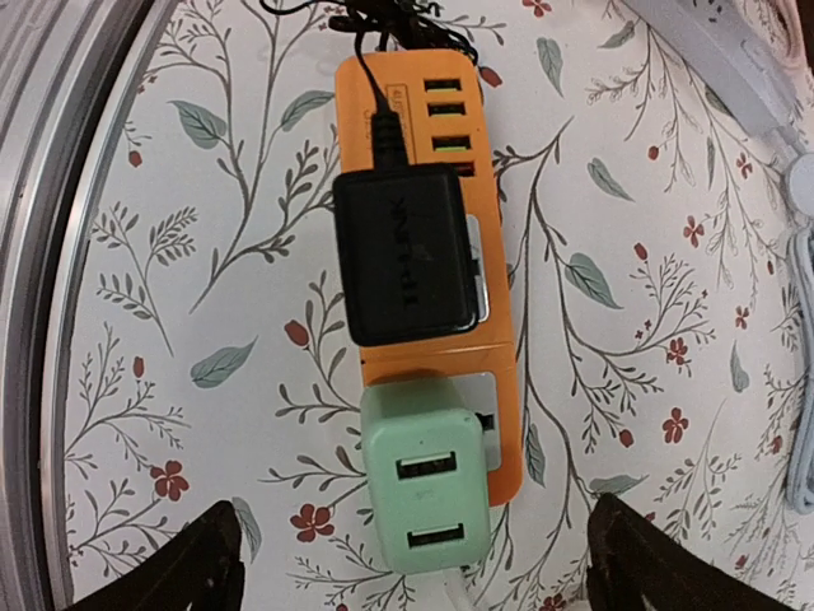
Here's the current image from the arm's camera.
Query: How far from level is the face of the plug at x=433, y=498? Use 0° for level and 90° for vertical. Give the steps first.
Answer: Normal (right, down, forward): x=0.05, y=0.01, z=-1.00
Up: x=0.09, y=-0.01, z=-1.00
Result: 2 degrees
